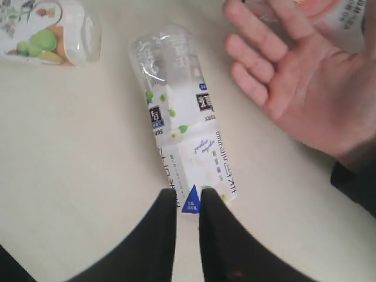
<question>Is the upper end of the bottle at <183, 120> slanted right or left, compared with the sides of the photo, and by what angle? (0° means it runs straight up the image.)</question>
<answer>17° left</answer>
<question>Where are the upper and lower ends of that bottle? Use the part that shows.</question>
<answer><156, 28> and <211, 210></answer>
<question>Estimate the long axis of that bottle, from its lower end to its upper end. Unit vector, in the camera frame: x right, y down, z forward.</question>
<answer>(-0.29, -0.96, 0.00)</answer>
